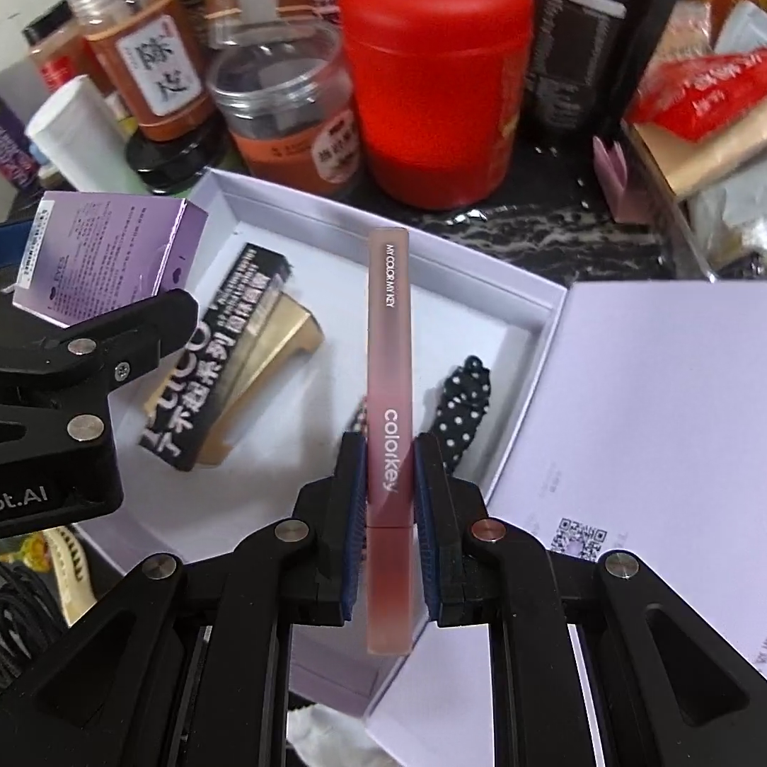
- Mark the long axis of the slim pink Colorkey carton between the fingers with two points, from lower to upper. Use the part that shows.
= column 390, row 654 and column 388, row 228
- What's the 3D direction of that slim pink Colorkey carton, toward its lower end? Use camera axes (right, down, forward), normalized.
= [0.00, 0.98, -0.17]
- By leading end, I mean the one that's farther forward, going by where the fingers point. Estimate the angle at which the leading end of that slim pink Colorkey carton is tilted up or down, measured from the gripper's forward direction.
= 58 degrees up.
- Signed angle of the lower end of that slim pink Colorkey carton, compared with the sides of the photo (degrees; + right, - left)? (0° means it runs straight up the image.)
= 0
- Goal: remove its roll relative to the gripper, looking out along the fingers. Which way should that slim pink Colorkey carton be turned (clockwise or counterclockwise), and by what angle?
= 0 degrees.
